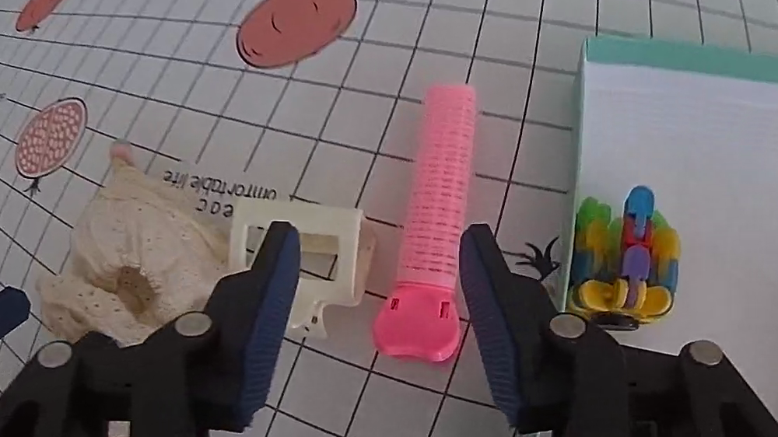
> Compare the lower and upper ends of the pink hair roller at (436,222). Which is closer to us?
The lower end
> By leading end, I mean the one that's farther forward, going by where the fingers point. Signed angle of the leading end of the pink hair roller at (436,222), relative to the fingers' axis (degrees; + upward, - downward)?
43
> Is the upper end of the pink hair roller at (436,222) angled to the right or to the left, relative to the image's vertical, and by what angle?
8 degrees to the right
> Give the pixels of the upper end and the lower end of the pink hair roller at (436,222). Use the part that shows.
(452,84) and (415,359)
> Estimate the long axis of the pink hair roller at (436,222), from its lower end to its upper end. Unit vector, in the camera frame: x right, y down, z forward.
[0.16, -0.93, 0.33]
